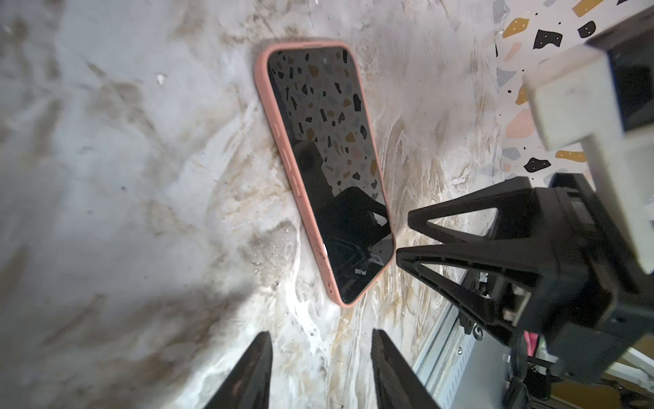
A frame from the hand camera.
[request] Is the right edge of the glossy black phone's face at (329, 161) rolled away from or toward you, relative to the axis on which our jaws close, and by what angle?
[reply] away from me by 42°
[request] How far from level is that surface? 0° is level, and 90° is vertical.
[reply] 1°
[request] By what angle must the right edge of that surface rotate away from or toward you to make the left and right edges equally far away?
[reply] turn it toward me by 45°
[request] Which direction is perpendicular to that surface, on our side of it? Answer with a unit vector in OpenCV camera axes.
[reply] (0.69, -0.01, -0.72)
